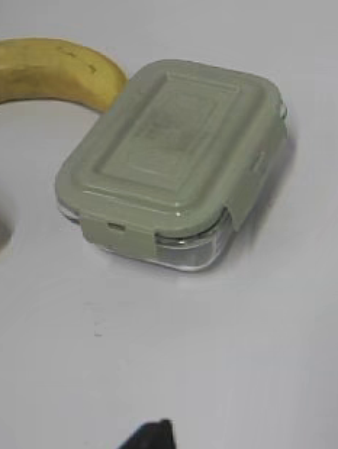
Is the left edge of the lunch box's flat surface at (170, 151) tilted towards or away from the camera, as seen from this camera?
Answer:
away from the camera
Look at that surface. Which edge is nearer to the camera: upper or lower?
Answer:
the lower edge
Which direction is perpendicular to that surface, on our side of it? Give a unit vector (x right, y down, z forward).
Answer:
(-0.17, -0.67, -0.73)
